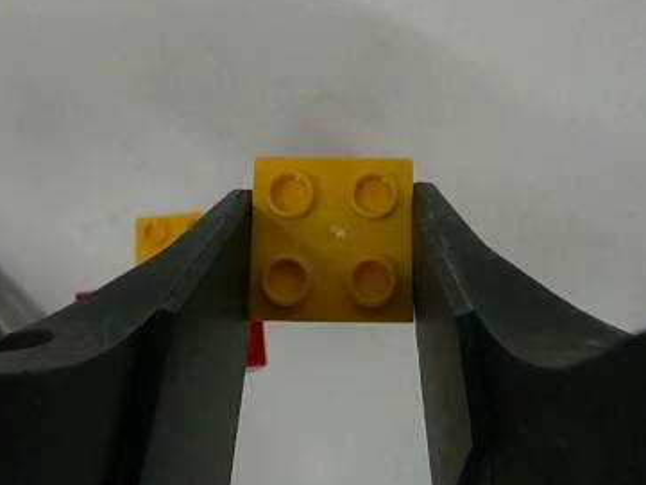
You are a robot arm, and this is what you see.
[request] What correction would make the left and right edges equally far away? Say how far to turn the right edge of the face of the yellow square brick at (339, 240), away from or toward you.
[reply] turn it 3° away from me
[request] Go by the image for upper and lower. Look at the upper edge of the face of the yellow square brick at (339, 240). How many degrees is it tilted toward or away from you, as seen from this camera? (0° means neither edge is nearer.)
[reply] 8° away from me
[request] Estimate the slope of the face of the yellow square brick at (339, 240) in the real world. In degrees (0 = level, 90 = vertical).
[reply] 34°
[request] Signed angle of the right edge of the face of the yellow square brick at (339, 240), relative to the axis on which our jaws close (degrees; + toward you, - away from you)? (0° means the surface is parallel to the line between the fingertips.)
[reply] 1
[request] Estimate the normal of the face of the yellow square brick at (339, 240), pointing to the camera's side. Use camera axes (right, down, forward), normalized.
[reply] [-0.08, -0.14, -0.99]
